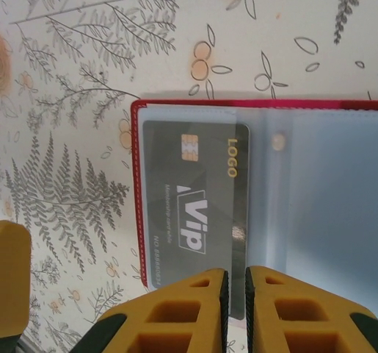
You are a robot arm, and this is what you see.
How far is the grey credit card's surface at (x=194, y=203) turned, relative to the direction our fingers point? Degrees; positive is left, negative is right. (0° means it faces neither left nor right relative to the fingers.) 28
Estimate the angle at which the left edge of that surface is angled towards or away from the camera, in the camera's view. away by 38 degrees
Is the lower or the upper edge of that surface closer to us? upper
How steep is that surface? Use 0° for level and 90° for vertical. 4 degrees
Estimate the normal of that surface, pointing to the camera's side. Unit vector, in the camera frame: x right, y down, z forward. [-0.60, 0.23, -0.77]
